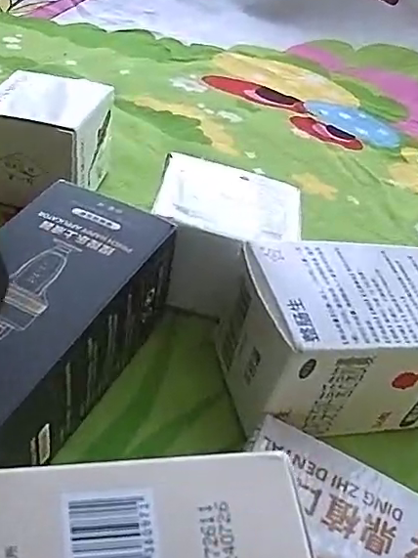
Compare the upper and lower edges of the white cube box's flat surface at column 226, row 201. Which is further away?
The upper edge
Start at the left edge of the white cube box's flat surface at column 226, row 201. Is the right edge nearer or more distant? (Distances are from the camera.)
More distant
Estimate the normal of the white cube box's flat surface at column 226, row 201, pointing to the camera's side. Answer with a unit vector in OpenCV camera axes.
x=0.22, y=-0.72, z=-0.66
